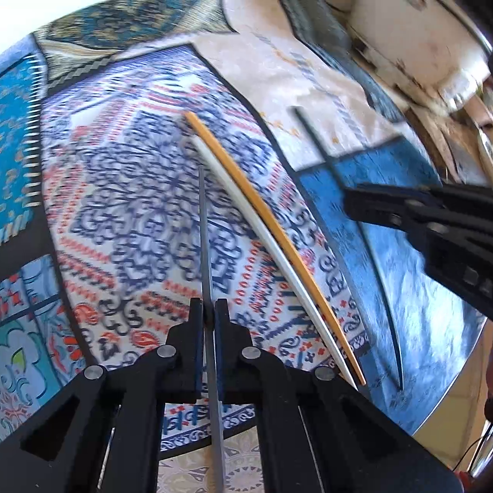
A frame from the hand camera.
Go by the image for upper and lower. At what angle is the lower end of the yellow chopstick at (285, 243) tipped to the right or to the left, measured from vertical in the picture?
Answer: 33° right
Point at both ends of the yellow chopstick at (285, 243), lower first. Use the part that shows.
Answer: (364, 385) and (185, 112)
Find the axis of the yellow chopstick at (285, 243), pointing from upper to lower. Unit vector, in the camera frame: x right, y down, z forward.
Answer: [0.56, 0.83, -0.05]
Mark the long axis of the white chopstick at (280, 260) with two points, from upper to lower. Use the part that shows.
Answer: (192, 136) and (354, 389)
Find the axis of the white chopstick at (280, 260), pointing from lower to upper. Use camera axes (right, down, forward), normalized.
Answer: [-0.55, -0.83, 0.07]
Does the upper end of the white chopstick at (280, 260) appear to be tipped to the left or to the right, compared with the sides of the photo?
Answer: left
